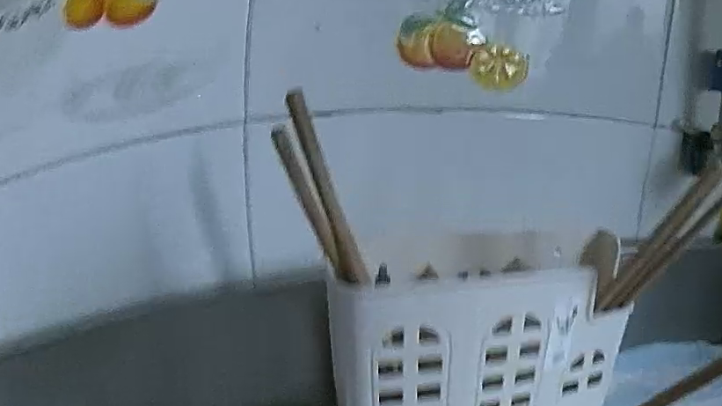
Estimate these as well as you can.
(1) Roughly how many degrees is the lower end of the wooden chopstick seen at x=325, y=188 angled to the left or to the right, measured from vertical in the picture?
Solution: Right by 20 degrees
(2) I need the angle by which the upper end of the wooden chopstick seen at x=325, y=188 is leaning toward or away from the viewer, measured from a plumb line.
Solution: Toward by 13 degrees
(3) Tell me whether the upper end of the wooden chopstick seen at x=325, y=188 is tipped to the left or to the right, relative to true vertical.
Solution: Left
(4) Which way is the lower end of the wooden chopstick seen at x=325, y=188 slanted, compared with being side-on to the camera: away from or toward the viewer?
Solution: Away
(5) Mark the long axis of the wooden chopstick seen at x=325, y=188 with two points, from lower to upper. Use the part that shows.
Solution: x=362, y=286 and x=292, y=90
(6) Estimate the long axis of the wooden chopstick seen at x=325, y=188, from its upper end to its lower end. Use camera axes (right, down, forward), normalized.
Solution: (0.30, 0.85, 0.44)
